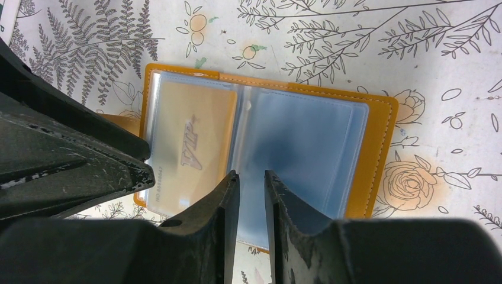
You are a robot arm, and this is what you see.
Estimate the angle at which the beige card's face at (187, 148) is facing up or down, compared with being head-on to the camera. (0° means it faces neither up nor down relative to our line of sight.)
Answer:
down by 7°
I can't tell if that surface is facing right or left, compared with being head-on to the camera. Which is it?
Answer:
left
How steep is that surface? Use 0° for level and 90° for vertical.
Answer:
3°
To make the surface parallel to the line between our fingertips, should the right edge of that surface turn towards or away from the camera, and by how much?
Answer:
turn it away from the camera by 18°
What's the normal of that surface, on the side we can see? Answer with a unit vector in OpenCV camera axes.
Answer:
[-0.33, 0.08, -0.94]
